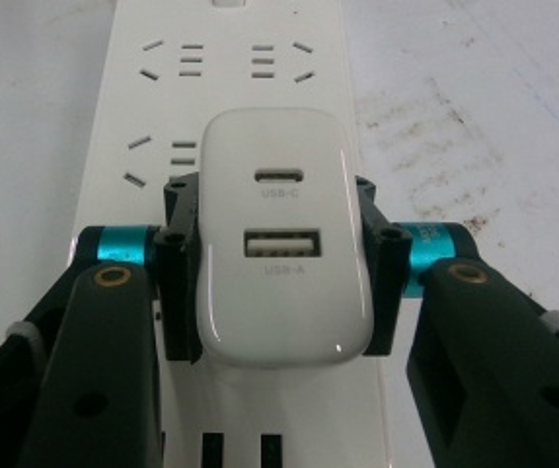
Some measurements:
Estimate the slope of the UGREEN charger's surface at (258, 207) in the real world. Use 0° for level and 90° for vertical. 2 degrees.
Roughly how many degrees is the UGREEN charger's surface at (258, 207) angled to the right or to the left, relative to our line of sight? 1 degree right.
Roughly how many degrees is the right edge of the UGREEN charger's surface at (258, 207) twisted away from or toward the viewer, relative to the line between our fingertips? 3 degrees toward.
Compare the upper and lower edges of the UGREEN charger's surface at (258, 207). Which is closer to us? Lower.
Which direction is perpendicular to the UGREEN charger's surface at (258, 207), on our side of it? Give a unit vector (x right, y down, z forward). [0.07, -0.41, -0.91]
